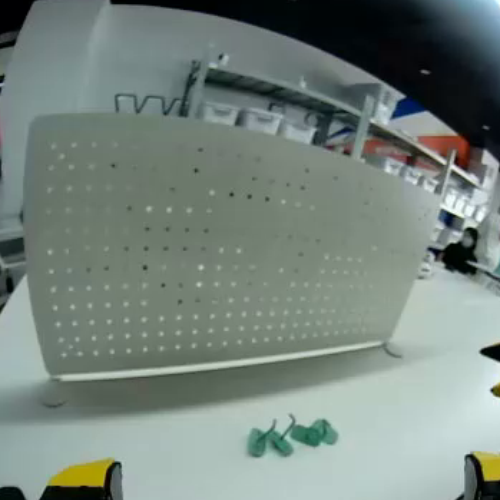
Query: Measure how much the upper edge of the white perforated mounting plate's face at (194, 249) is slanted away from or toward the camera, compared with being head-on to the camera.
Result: Toward by 19°
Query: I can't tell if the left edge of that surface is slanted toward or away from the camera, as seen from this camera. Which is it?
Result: Toward
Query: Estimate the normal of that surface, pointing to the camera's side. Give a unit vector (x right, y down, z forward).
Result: x=0.36, y=0.32, z=-0.87
